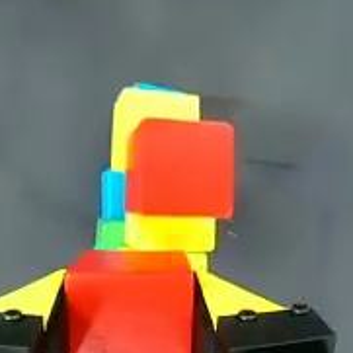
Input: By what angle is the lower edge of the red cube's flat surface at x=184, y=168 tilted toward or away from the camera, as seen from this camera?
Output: 6 degrees toward
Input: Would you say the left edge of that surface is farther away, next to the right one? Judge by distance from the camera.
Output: no
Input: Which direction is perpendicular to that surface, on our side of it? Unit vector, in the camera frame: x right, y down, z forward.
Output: (0.23, -0.08, -0.97)
